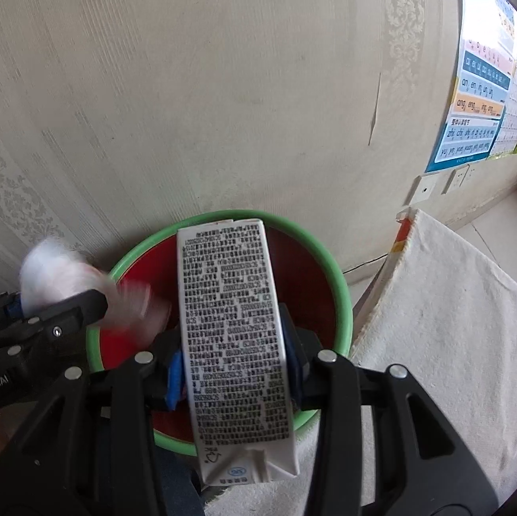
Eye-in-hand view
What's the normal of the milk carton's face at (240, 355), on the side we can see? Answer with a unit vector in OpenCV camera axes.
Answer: x=0.02, y=-0.35, z=-0.94
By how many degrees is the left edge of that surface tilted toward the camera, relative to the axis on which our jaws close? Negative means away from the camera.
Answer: -4
